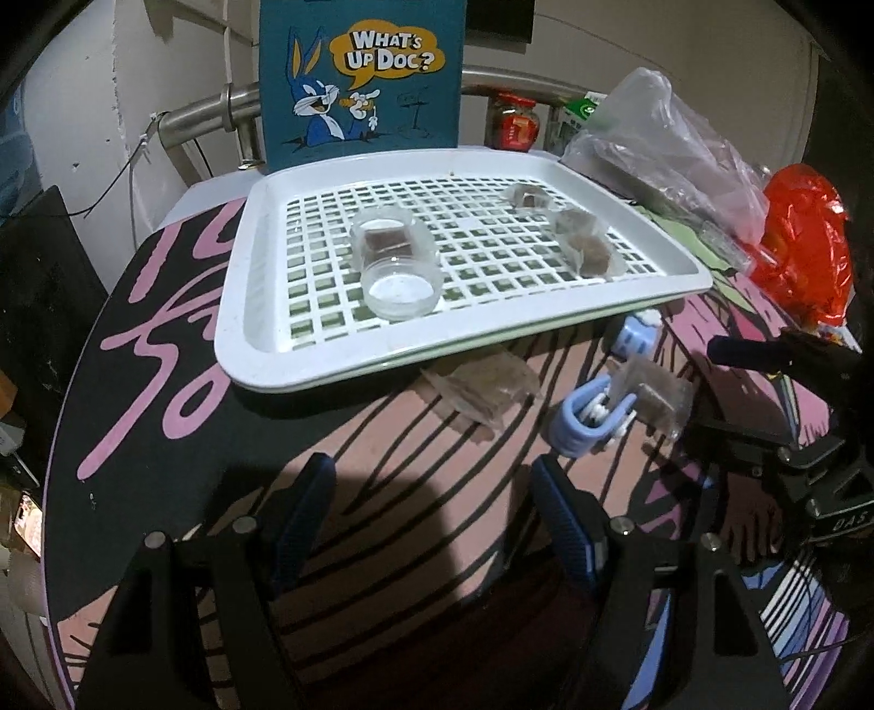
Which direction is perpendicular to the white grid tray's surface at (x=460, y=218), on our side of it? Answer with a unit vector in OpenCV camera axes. (0.06, -0.66, -0.75)
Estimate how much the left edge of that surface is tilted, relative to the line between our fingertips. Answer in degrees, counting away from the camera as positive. -2
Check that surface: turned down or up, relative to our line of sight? Up
